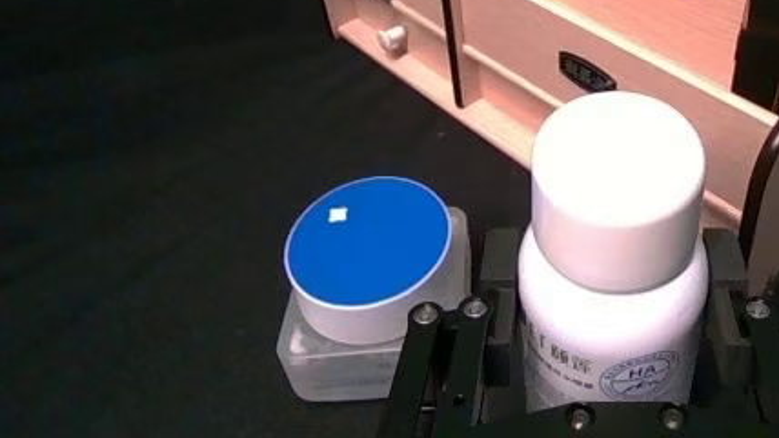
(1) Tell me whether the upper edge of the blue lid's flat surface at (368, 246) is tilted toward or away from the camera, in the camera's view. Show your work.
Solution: Normal (right, down, forward): [-0.18, -0.64, -0.75]
Result: Away from the camera.
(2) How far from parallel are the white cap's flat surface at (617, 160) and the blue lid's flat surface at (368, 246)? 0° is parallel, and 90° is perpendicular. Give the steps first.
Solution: Normal (right, down, forward): [-0.20, -0.59, -0.78]
Other normal: [-0.18, -0.64, -0.75]
Result: 3 degrees.
